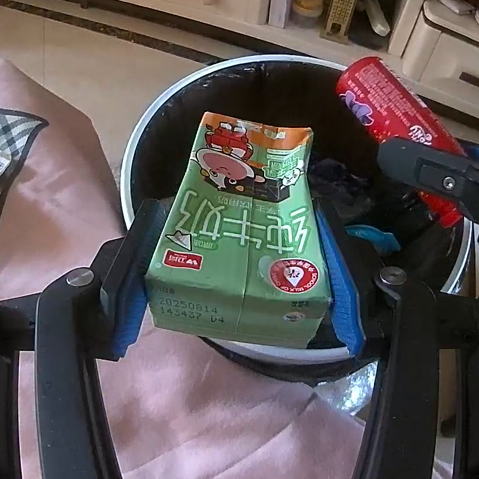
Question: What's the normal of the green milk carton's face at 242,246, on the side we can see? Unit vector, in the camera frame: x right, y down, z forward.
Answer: x=0.14, y=-0.65, z=-0.74

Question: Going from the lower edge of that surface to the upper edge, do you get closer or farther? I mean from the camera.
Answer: farther

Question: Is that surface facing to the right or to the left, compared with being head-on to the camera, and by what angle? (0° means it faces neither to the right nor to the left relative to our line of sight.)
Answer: right by 11°

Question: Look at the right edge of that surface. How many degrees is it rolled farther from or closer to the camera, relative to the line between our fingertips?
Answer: farther by 7°

